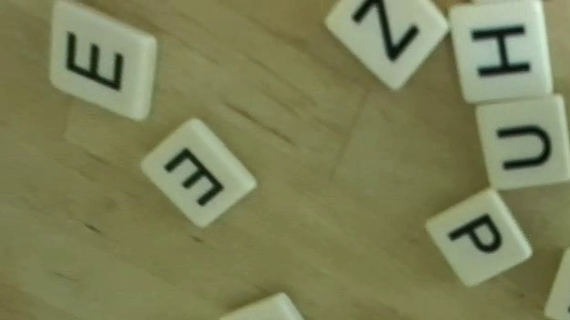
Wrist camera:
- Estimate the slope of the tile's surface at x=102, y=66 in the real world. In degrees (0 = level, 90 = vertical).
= 1 deg.
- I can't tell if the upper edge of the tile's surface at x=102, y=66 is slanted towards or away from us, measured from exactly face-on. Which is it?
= Towards.
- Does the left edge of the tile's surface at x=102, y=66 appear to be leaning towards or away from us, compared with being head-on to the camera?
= Away.
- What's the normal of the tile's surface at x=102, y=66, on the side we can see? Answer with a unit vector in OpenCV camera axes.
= (-0.40, 0.26, -0.88)
